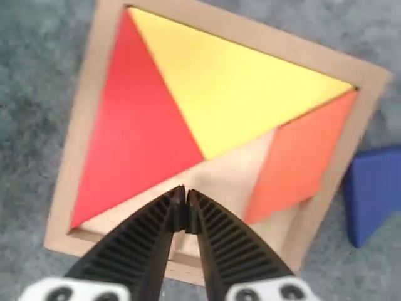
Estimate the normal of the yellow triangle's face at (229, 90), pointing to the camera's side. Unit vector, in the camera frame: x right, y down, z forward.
[0.06, 0.24, -0.97]
